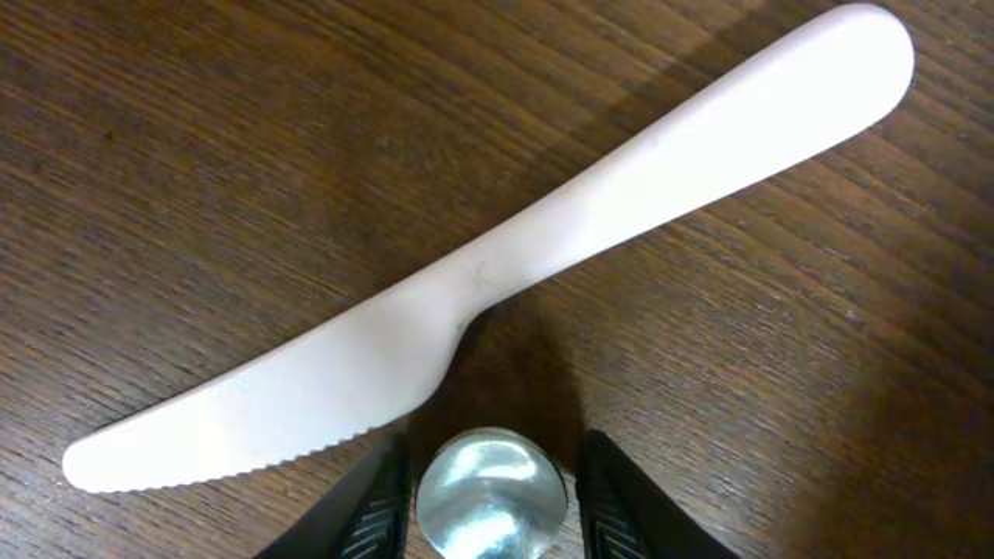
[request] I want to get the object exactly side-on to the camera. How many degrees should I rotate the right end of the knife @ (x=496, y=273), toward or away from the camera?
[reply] Turn it 4° away from the camera.
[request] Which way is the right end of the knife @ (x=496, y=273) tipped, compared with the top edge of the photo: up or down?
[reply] Up.
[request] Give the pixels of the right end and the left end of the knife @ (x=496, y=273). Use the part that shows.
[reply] (x=902, y=24) and (x=93, y=520)
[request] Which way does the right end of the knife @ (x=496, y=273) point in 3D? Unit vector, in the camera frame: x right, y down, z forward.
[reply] [0.85, -0.52, -0.04]
